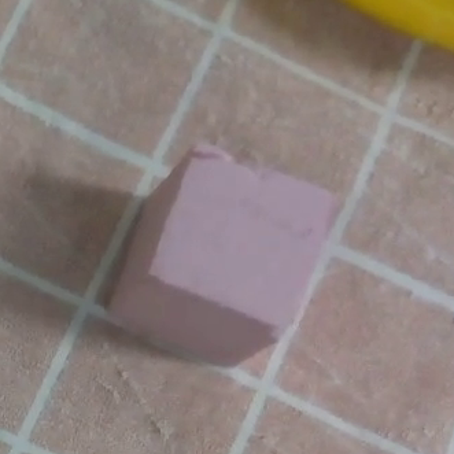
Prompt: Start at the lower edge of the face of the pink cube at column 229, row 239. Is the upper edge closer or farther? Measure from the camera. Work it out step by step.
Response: Normal (right, down, forward): [0.35, -0.34, -0.87]
Result: farther

